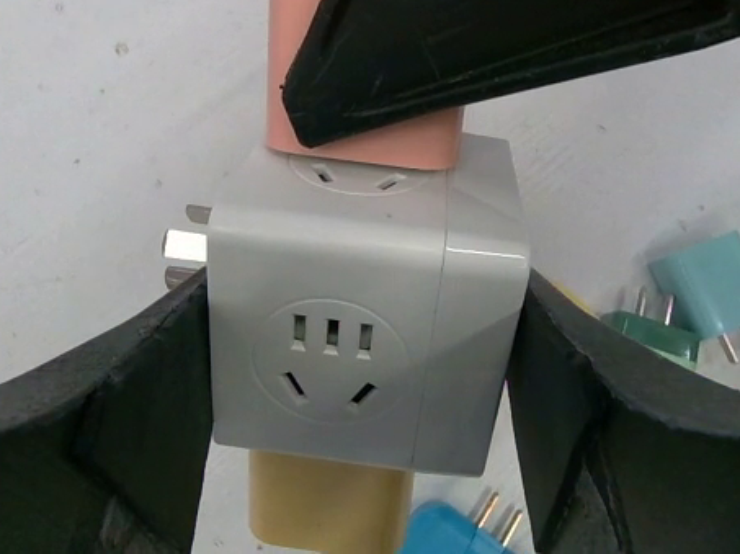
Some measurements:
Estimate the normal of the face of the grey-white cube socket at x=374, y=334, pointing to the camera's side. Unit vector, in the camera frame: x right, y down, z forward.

(-0.11, 0.50, -0.86)

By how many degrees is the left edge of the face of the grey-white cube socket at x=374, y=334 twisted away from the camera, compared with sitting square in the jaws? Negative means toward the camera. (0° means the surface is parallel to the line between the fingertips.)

4

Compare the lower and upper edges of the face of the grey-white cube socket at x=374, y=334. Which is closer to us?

Upper.

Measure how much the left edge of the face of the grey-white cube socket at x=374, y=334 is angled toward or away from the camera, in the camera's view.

7 degrees away.

